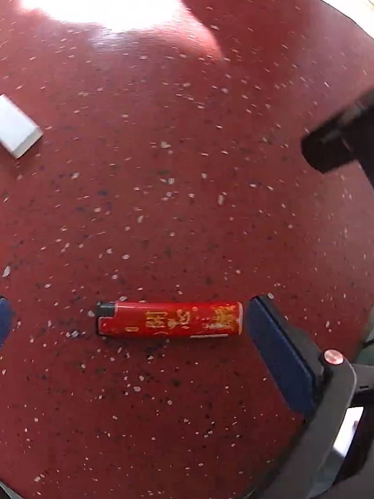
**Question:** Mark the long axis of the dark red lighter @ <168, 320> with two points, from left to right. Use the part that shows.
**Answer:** <94, 318> and <242, 318>

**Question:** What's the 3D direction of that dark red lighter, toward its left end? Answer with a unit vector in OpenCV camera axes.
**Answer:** (-0.99, 0.00, -0.11)

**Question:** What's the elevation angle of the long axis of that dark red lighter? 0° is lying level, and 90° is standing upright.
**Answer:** 1 deg

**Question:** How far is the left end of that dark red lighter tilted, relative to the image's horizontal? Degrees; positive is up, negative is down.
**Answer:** 0

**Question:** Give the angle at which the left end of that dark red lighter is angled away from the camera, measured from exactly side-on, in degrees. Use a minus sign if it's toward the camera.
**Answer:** -3

